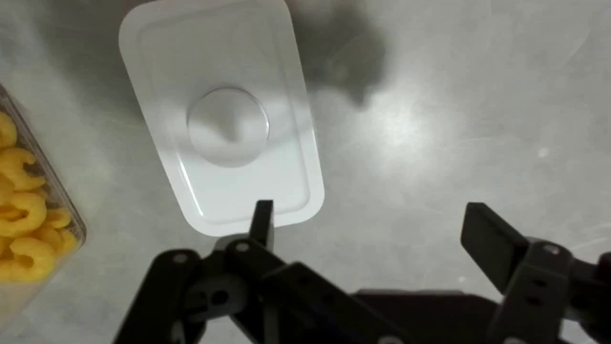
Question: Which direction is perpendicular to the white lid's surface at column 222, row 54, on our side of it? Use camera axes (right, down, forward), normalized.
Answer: [-0.02, 0.40, -0.91]

